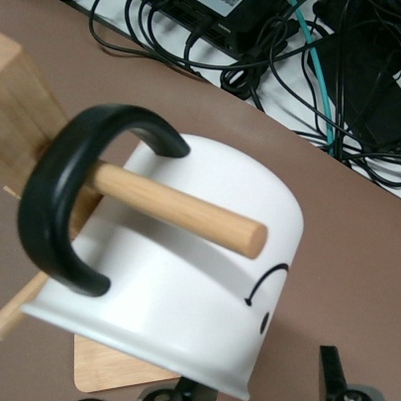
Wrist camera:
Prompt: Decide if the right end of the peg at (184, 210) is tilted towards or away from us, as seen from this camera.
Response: towards us

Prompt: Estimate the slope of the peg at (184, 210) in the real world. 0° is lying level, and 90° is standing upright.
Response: 21°

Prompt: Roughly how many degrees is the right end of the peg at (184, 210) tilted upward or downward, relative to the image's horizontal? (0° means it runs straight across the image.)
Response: 22° downward

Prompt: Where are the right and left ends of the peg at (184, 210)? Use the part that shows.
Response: (266, 244) and (91, 173)

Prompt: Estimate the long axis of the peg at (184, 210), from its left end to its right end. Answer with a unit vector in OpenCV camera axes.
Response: [0.76, 0.30, -0.57]

